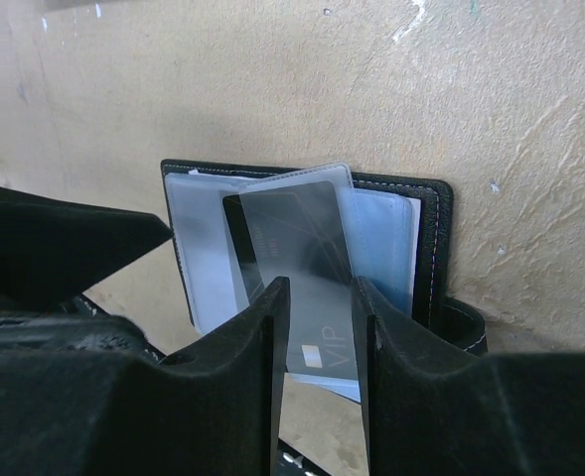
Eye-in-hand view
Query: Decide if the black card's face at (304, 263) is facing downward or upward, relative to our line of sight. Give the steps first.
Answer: Normal (right, down, forward): [-0.59, 0.29, -0.76]
Result: down
